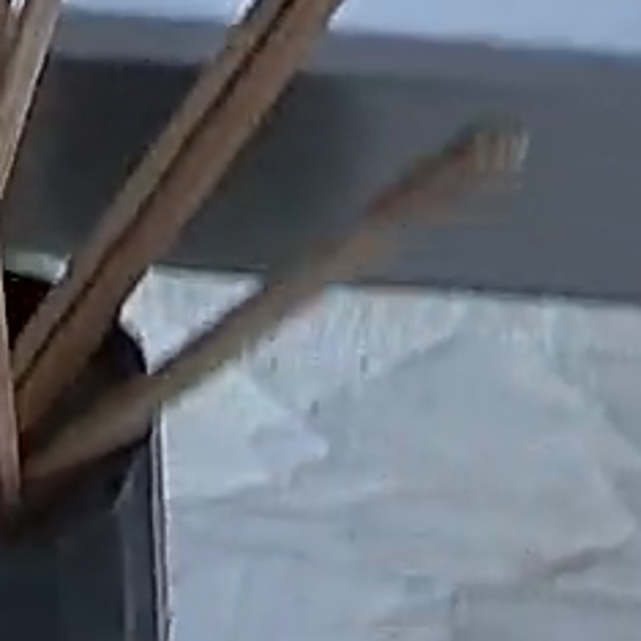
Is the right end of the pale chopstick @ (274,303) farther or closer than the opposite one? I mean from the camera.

Closer

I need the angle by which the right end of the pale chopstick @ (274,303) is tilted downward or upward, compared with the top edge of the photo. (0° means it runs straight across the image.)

Upward by 37 degrees

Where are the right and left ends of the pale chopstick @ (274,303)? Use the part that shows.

(513,121) and (32,482)

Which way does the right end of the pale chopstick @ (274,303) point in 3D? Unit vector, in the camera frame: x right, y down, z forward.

[0.59, -0.42, -0.69]

